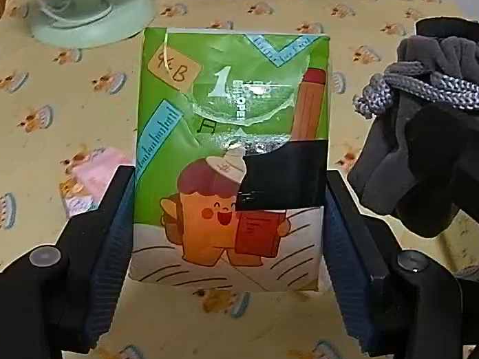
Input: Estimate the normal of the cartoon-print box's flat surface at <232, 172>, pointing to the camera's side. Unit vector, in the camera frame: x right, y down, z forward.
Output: x=0.04, y=0.08, z=-1.00
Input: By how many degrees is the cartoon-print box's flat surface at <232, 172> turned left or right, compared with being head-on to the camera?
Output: right by 1°
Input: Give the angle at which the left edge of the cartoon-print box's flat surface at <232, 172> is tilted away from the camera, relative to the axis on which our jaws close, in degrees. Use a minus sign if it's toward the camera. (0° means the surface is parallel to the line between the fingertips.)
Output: 1
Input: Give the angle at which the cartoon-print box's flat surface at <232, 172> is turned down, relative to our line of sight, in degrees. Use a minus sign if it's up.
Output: 4
